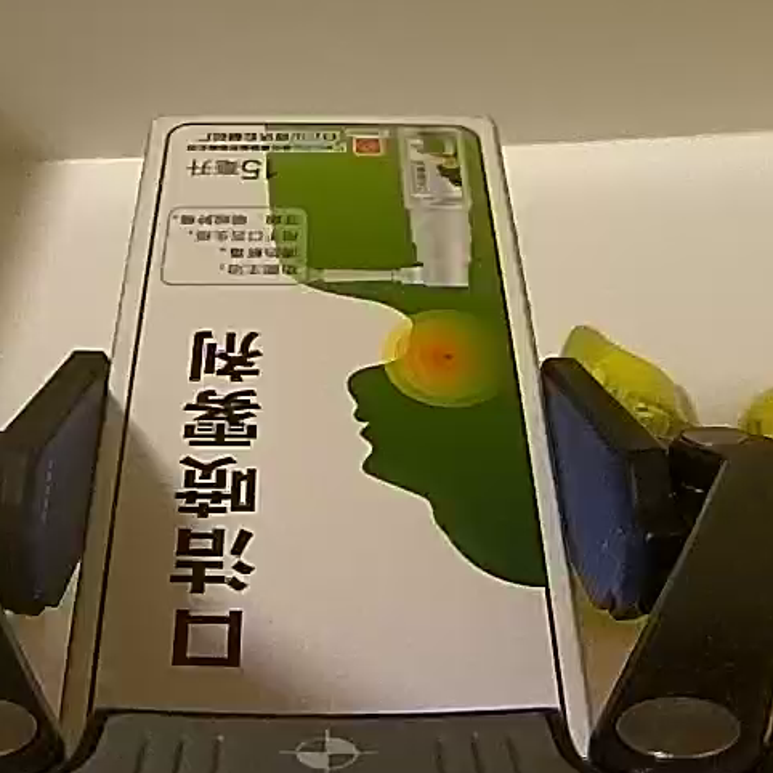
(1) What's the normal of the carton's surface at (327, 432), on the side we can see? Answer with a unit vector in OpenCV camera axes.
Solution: [0.03, -0.65, -0.76]
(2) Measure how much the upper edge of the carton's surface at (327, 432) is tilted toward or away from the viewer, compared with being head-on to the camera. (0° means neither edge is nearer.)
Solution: 38 degrees away from the viewer
